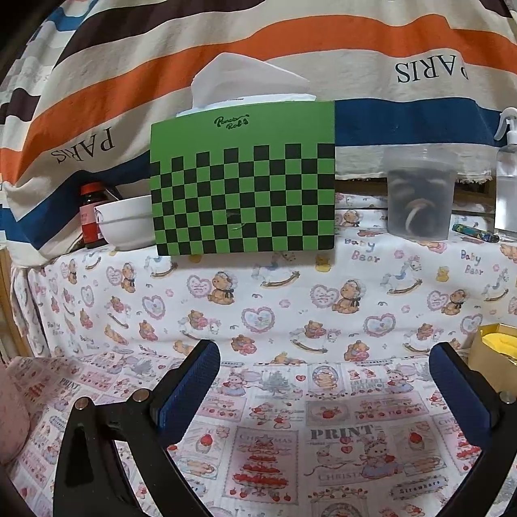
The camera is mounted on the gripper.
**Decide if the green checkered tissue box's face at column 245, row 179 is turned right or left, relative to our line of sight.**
left

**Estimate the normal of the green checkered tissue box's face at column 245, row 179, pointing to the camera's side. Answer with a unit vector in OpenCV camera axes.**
[-0.17, 0.30, -0.94]

